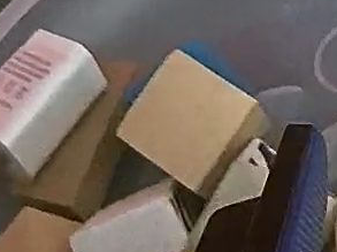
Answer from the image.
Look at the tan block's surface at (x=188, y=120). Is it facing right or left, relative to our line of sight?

left

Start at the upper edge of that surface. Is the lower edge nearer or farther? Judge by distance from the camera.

nearer

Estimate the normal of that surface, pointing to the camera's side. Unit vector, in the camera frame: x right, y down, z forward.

x=-0.19, y=-0.23, z=-0.96

